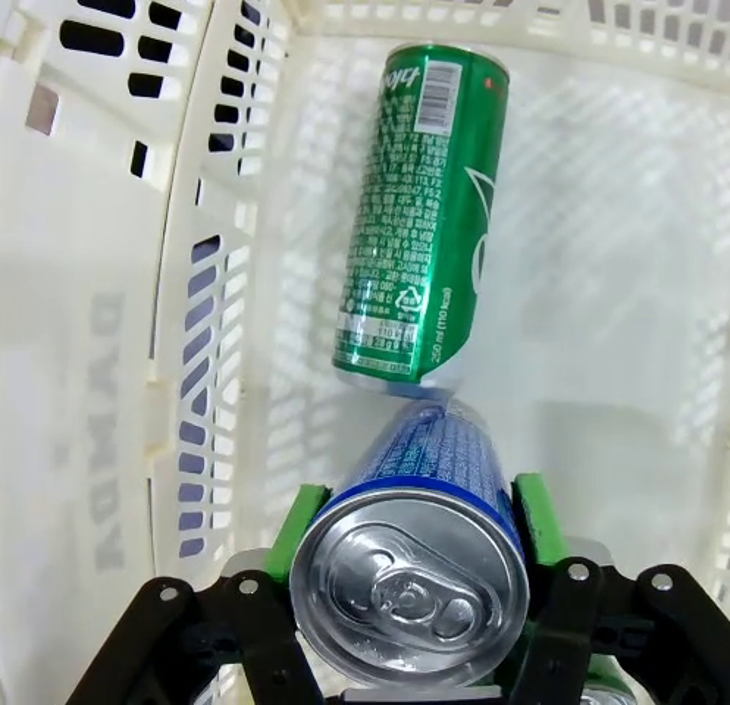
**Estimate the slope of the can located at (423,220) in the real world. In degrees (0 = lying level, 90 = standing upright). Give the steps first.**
Ends: upper (453,46); lower (395,394)
Axis, lower to upper (right, down, forward): x=0.15, y=-0.99, z=-0.06
Up: x=-0.13, y=0.06, z=-0.99
Result: 1 degree.

